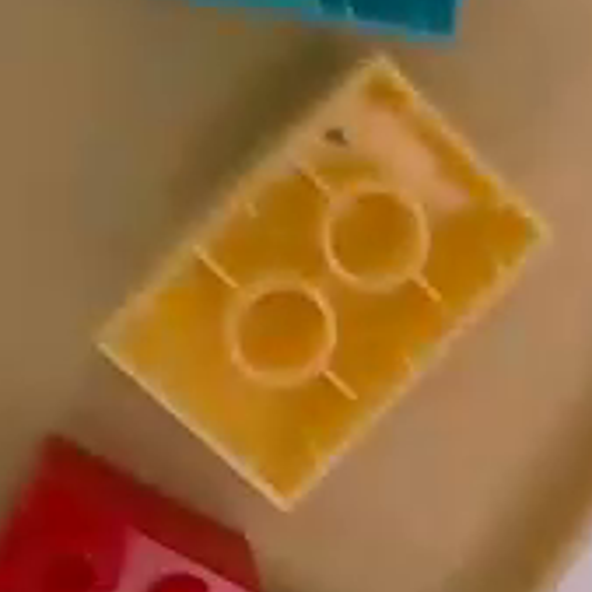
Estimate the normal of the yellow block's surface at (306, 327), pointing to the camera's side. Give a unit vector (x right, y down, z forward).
x=0.14, y=0.21, z=-0.97
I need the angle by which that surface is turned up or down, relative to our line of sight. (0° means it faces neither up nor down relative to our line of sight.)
14 degrees down.
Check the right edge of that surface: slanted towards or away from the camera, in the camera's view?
Away.
